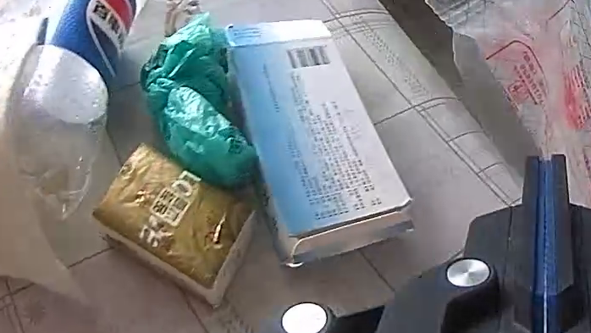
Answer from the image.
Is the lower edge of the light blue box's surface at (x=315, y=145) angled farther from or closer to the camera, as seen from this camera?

closer

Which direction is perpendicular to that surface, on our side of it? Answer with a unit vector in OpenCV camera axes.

x=0.07, y=-0.55, z=-0.83

